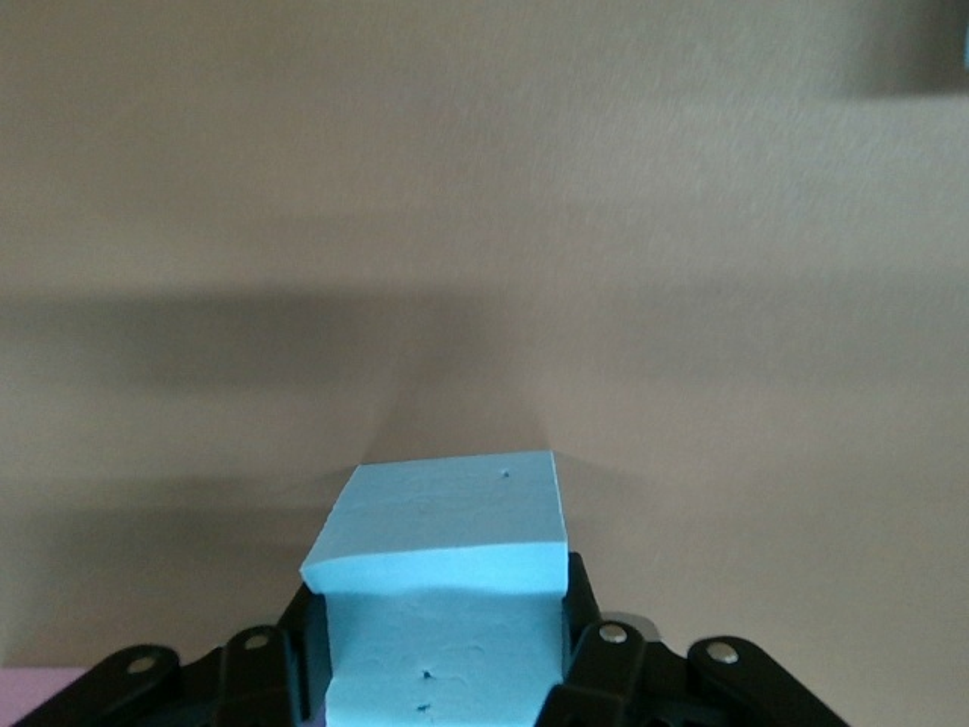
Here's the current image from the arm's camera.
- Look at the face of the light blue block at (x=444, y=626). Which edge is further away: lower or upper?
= Lower.
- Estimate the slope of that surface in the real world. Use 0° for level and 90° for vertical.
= 6 degrees.
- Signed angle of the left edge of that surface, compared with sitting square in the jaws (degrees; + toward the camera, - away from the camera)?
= -2
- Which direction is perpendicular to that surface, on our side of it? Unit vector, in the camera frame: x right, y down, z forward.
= x=-0.03, y=0.11, z=-0.99
